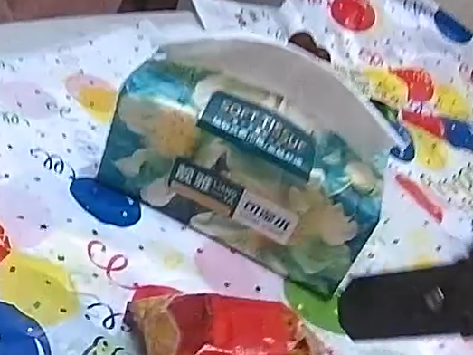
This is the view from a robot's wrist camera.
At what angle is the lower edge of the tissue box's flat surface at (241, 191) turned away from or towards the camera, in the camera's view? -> 30 degrees away from the camera
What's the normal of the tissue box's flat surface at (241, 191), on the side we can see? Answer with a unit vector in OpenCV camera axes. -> x=-0.25, y=0.47, z=-0.85
